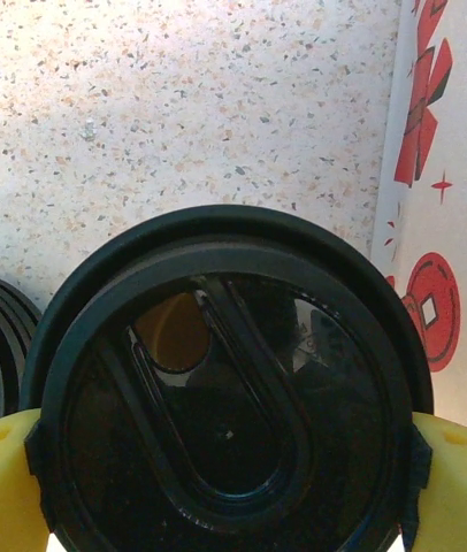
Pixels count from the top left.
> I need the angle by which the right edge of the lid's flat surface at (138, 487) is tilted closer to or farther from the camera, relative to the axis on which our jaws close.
1 degree farther from the camera
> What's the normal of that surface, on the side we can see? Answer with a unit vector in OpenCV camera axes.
(0.04, 0.00, -1.00)
